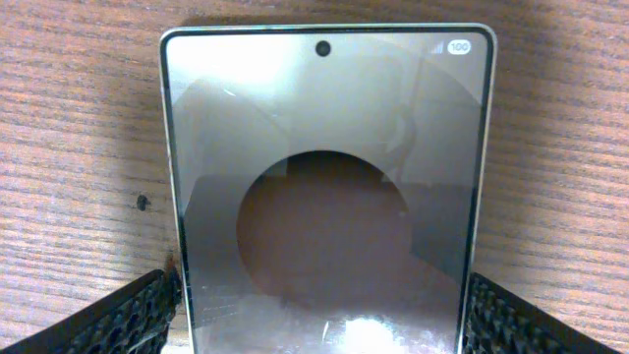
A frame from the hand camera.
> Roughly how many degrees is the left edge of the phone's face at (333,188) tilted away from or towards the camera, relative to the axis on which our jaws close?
1 degree away from the camera.
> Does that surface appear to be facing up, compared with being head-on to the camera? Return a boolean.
False
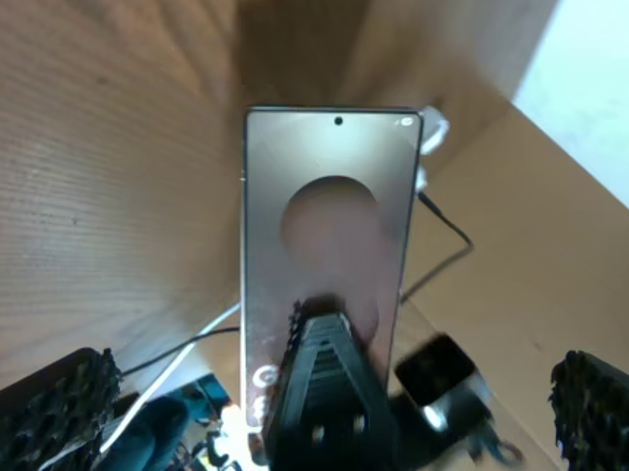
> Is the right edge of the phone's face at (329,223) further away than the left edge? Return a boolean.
True
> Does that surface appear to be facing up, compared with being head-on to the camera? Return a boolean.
False
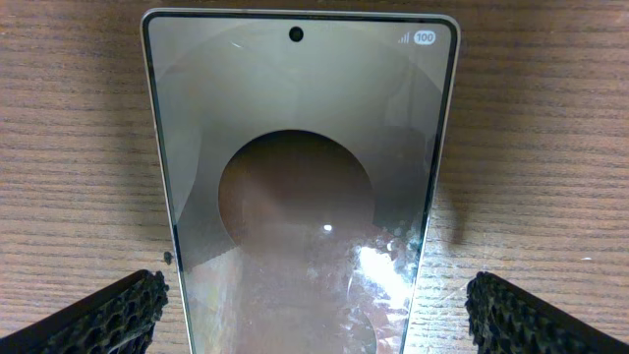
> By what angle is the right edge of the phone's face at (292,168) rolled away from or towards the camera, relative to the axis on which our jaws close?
2 degrees towards the camera.
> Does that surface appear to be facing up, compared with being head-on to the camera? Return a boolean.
False
